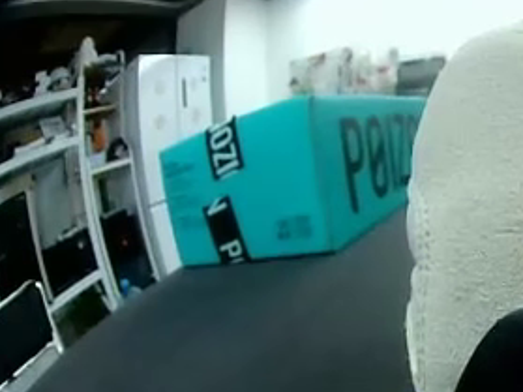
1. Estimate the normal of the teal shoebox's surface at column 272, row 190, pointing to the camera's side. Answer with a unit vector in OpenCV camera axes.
[-0.63, 0.23, -0.74]
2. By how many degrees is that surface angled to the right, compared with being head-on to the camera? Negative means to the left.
-39
